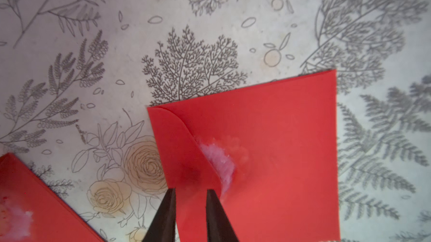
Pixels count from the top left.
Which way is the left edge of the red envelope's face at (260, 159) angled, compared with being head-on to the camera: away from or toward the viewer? toward the viewer
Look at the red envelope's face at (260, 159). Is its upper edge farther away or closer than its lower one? closer
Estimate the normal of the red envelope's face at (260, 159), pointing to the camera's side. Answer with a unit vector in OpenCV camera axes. x=0.08, y=0.31, z=-0.95
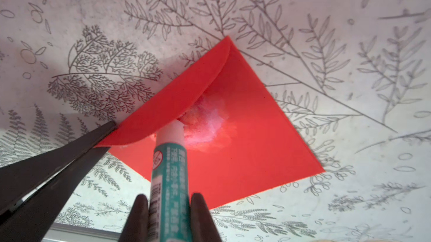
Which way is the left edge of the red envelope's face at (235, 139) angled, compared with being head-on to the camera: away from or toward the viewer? toward the viewer
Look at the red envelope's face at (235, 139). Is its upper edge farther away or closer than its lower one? closer
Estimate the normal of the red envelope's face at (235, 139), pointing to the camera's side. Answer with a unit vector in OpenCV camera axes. x=0.12, y=0.66, z=-0.74
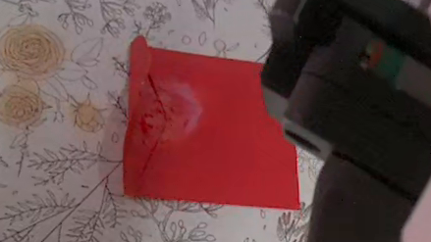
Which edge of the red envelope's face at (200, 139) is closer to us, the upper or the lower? the lower edge
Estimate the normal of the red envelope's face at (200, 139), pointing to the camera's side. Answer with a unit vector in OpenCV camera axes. x=0.09, y=-0.58, z=-0.81
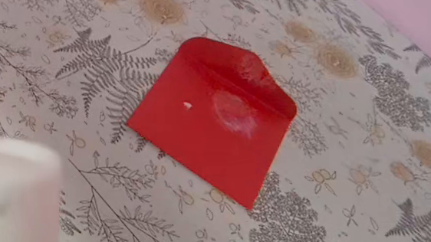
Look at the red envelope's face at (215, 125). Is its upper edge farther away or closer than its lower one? farther away
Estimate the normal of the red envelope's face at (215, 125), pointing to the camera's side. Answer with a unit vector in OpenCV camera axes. x=0.44, y=-0.59, z=-0.68
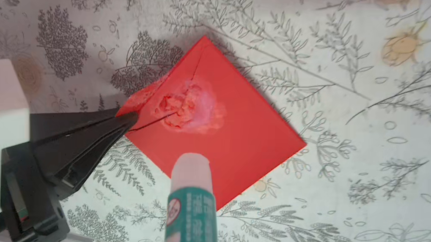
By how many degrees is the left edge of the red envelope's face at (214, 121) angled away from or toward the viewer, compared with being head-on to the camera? away from the viewer by 13°
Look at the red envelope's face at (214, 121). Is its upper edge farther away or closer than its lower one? closer
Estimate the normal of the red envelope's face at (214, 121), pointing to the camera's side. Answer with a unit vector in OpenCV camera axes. x=-0.21, y=0.30, z=-0.93
